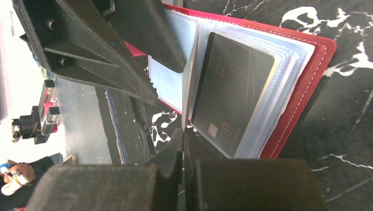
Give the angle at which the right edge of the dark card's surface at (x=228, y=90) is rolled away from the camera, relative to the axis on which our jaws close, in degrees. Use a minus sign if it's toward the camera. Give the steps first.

Normal (right, down, forward): [-0.72, 0.24, -0.65]
Line between the fingertips: [1.00, -0.01, 0.01]
Result: -47

